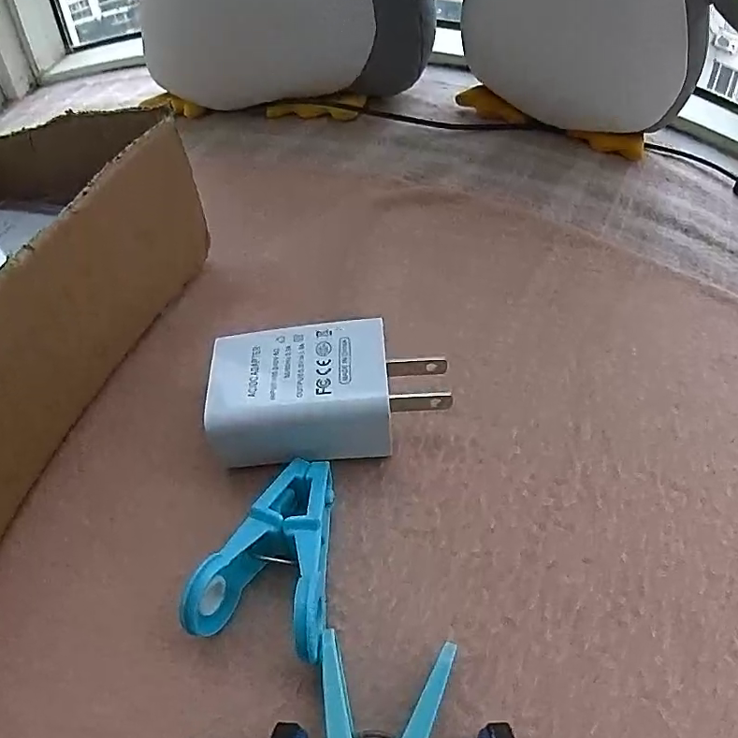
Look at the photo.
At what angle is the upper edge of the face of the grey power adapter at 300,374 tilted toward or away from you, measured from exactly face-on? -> 41 degrees away from me
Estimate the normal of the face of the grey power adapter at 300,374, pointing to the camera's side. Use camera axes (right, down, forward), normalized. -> x=-0.06, y=-0.66, z=-0.75
